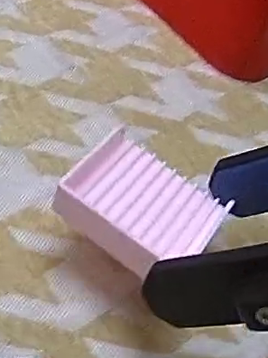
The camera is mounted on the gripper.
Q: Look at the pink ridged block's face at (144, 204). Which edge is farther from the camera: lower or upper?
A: Upper.
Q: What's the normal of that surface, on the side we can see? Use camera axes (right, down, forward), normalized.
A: x=0.33, y=-0.70, z=-0.63
